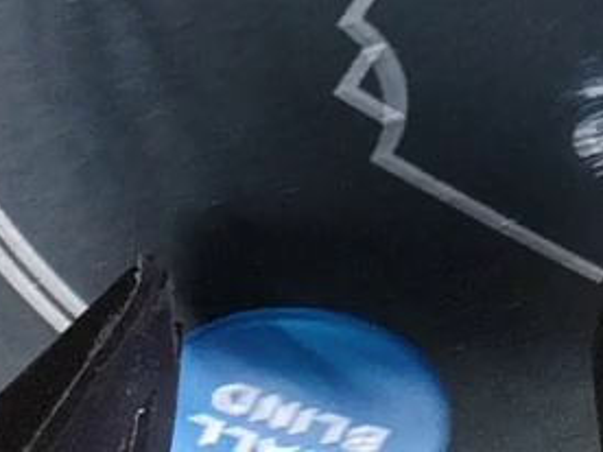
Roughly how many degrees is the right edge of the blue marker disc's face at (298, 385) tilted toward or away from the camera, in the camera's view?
3° toward the camera
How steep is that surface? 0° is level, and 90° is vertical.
2°
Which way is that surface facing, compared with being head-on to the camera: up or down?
down
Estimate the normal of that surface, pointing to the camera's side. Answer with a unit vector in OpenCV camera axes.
(-0.04, 0.44, -0.90)
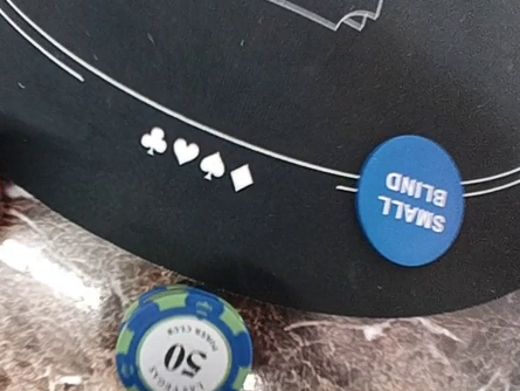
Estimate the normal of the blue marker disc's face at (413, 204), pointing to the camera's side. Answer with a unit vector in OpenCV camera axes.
(0.17, -0.02, -0.99)
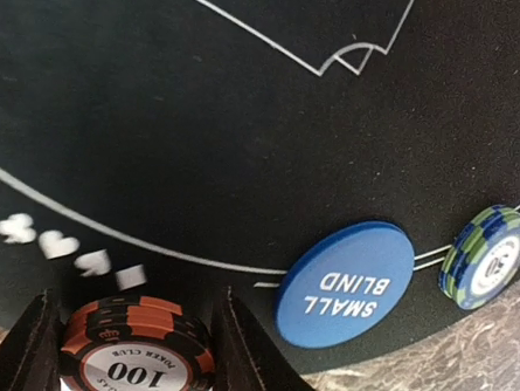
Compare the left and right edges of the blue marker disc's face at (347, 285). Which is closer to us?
the left edge
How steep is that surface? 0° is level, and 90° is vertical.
1°
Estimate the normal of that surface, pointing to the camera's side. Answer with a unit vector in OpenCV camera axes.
(0.29, 0.46, -0.84)
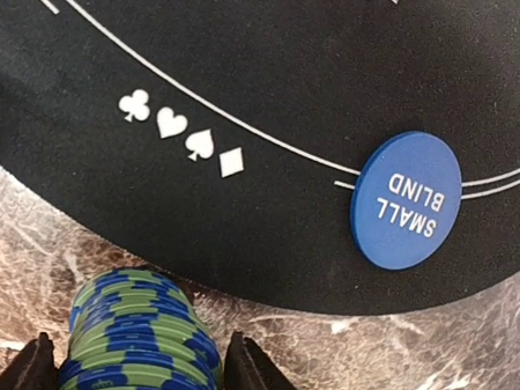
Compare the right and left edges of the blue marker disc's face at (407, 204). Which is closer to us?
the left edge
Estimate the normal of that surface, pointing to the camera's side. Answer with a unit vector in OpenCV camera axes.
(0.27, 0.25, -0.93)
